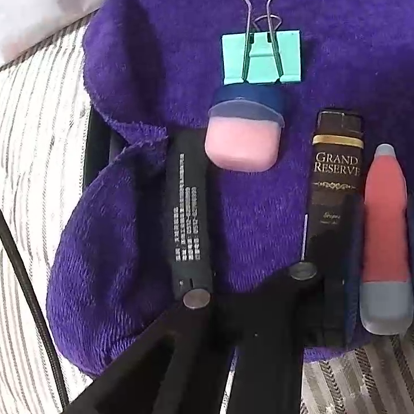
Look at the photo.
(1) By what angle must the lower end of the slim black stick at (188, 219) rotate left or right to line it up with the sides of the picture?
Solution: turn it 2 deg left
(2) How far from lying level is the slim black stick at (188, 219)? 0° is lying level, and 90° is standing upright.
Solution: 2 deg
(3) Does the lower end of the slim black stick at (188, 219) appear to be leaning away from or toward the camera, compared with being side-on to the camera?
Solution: toward
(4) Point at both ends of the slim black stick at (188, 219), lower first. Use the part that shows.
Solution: (196, 309) and (189, 129)
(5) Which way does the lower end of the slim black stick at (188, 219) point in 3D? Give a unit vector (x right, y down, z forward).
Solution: [0.02, 0.96, -0.29]
